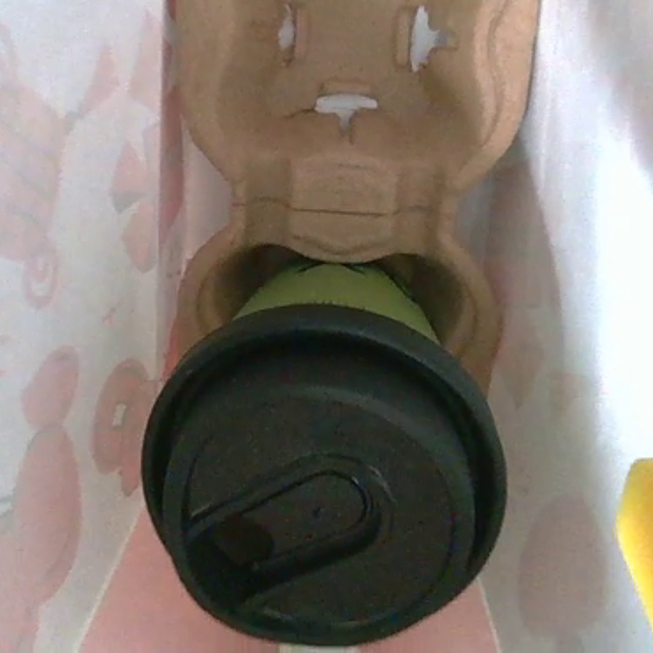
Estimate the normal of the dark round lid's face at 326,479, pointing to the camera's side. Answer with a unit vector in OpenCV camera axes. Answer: [-0.09, 0.36, -0.93]
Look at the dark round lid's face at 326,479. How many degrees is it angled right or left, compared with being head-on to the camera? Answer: 7° left
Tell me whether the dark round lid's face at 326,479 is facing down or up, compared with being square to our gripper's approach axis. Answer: up
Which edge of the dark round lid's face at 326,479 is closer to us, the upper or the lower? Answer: upper
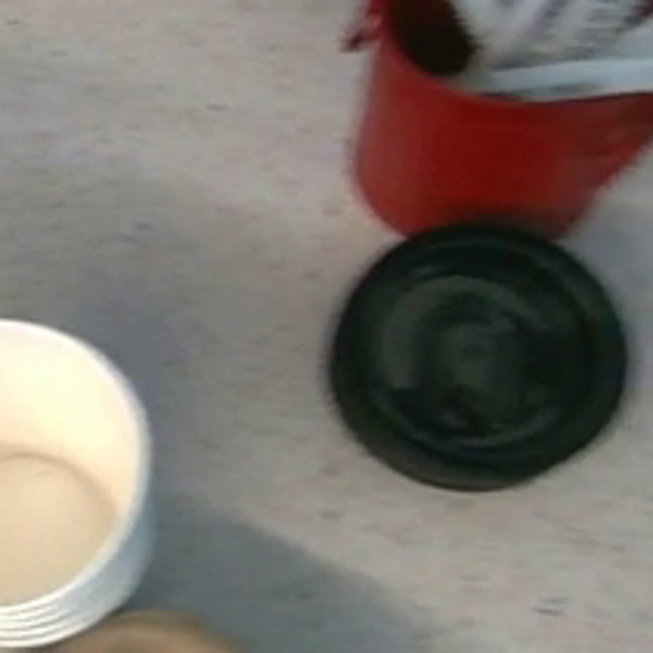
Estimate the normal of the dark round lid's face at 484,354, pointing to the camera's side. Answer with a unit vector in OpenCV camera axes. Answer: [0.07, -0.13, -0.99]
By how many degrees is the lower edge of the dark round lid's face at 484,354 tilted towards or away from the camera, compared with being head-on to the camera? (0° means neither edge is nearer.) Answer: 6° towards
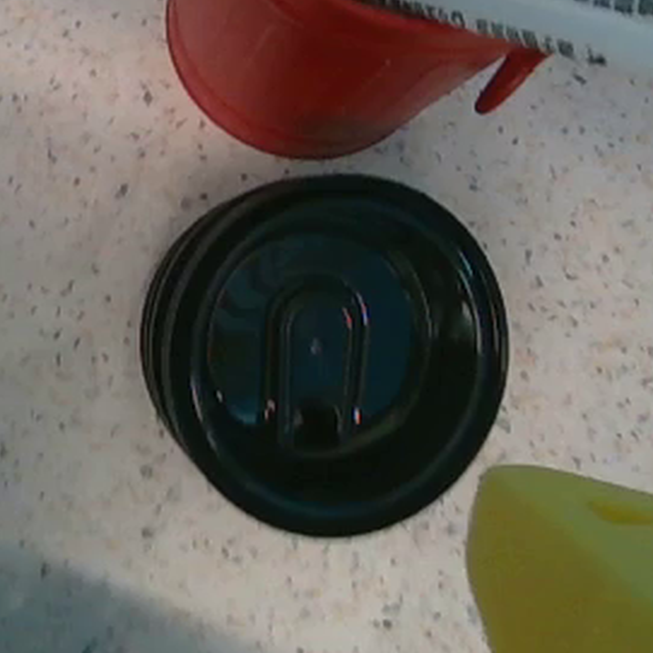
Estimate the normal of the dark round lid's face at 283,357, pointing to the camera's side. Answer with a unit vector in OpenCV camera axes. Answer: [0.40, 0.14, -0.90]
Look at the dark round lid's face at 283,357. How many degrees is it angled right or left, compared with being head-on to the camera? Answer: 22° right
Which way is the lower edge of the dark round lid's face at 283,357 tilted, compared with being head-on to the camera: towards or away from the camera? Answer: away
